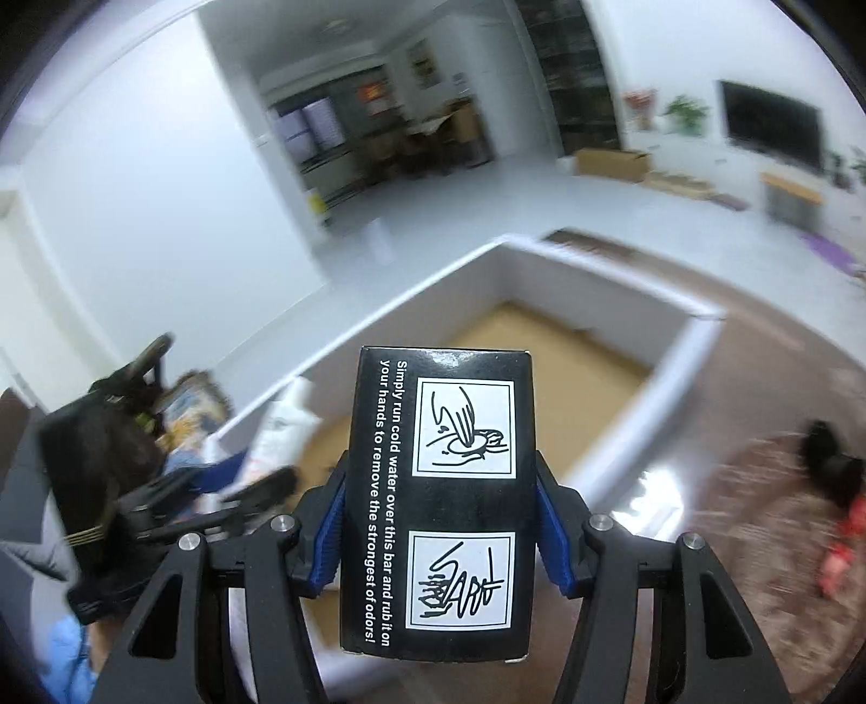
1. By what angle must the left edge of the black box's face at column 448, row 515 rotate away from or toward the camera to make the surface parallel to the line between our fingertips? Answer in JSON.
{"turn": "toward", "degrees": 1}
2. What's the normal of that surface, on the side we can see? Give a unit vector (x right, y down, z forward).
[-0.03, -0.48, -0.87]
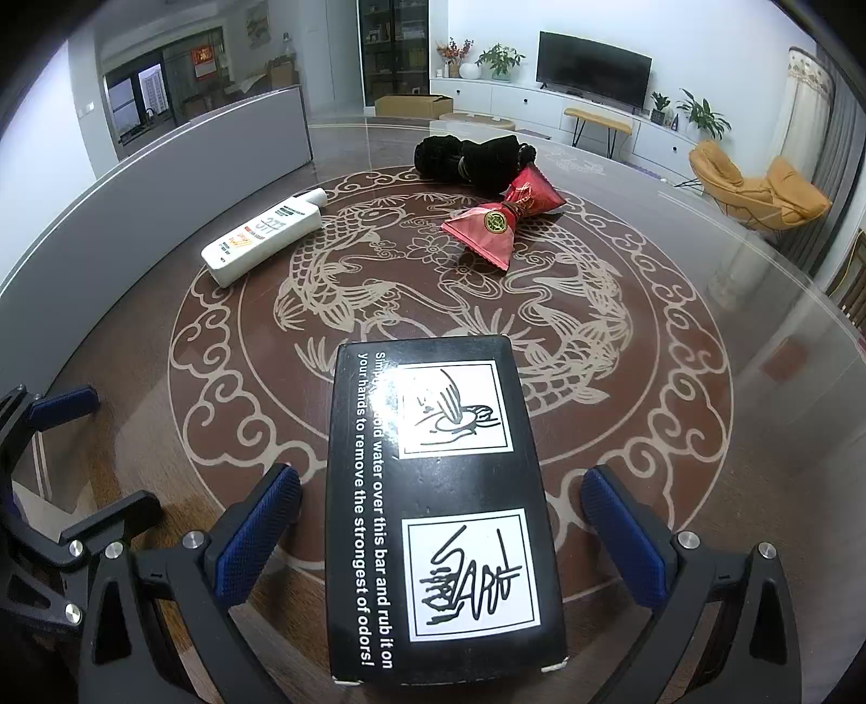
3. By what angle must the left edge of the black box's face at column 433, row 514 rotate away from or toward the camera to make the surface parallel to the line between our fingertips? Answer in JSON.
{"turn": "away", "degrees": 1}
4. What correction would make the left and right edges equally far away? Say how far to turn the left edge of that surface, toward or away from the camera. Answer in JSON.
{"turn": "away", "degrees": 1}
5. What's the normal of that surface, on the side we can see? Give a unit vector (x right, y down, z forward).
[0.01, -0.58, -0.81]
